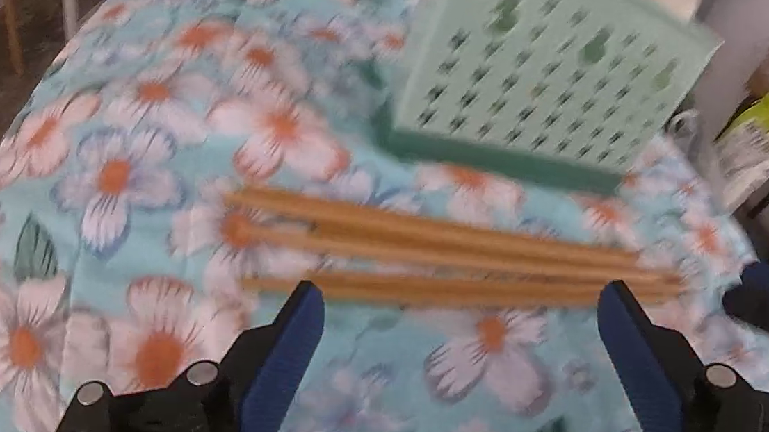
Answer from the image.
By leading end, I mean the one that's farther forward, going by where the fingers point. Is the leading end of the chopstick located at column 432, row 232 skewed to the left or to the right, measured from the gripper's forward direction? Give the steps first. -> Ends: right column 638, row 263; left column 228, row 192
Axis, left to right (right, down, forward): [0.96, 0.18, 0.22]
Fingers: [0.14, -0.34, 0.93]
Result: right
